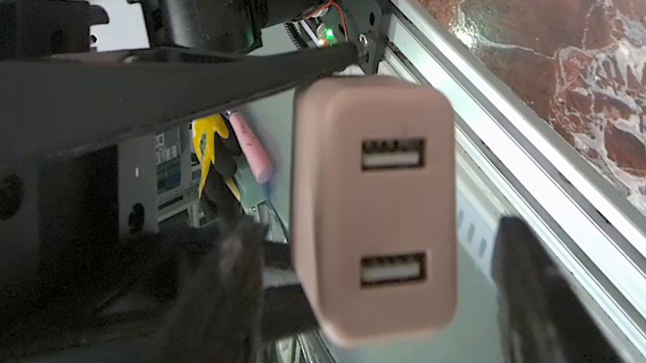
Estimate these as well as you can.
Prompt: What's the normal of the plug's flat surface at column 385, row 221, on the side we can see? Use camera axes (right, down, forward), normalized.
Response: (0.10, 0.24, -0.97)

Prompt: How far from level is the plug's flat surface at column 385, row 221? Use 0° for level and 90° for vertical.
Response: 70 degrees

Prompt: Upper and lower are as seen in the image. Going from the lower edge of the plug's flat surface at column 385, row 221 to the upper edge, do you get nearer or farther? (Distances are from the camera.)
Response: nearer

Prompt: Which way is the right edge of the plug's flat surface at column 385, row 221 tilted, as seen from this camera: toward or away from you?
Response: away from me

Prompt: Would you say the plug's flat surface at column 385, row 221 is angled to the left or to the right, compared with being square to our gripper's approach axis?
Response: to the right

